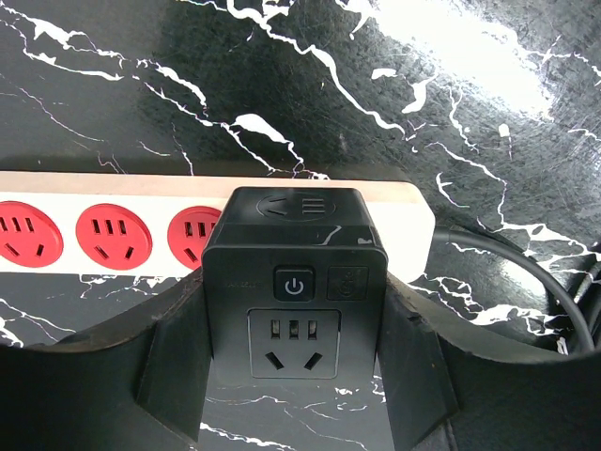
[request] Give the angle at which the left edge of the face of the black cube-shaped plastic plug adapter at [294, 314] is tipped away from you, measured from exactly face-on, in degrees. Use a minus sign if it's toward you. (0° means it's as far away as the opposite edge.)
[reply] 1
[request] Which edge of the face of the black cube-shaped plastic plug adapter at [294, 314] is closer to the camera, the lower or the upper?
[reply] Upper
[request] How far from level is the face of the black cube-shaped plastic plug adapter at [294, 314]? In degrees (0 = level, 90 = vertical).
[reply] 5 degrees
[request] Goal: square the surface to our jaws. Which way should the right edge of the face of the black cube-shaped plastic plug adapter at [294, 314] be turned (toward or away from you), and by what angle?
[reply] 0 degrees
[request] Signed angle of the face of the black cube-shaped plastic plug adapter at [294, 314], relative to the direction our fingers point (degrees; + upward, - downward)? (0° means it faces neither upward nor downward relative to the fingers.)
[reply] 27
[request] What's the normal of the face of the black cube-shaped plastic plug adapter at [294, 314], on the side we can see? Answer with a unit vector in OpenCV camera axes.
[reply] (0.00, 0.38, -0.93)
